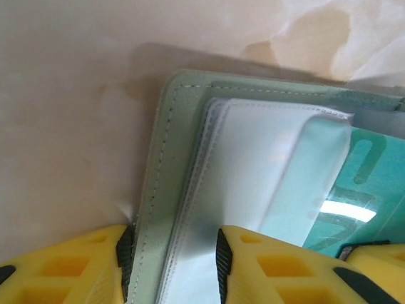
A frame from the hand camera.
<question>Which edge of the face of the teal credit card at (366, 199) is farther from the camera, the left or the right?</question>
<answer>The right edge</answer>
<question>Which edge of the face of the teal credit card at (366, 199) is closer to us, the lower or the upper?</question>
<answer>The upper edge</answer>
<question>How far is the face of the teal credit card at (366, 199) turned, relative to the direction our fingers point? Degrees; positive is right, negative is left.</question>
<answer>5</answer>
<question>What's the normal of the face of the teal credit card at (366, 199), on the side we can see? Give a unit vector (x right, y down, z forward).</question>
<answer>(0.17, 0.45, -0.88)</answer>
